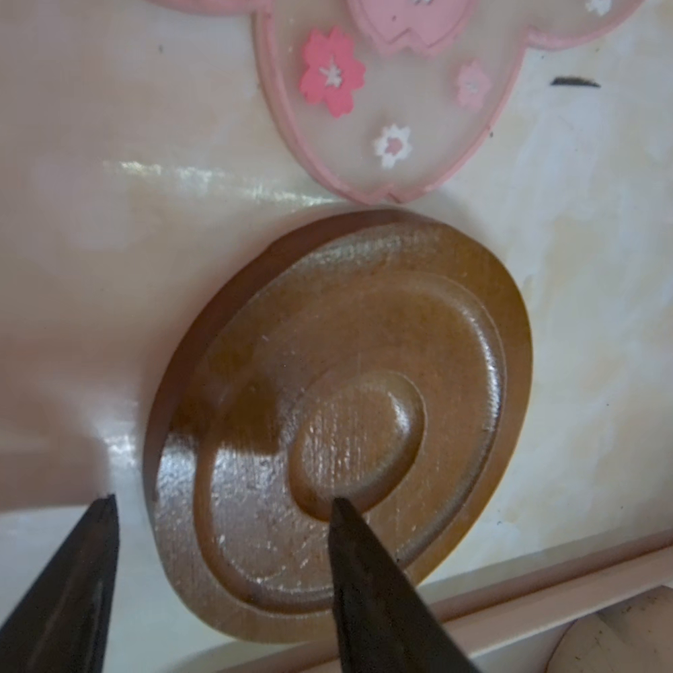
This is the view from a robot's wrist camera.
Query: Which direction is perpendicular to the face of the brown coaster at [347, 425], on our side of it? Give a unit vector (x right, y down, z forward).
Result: [0.54, 0.38, -0.75]
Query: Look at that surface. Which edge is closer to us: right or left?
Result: the left edge
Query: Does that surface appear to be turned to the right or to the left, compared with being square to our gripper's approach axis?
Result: to the right
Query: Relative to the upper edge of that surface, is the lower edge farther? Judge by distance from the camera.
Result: yes
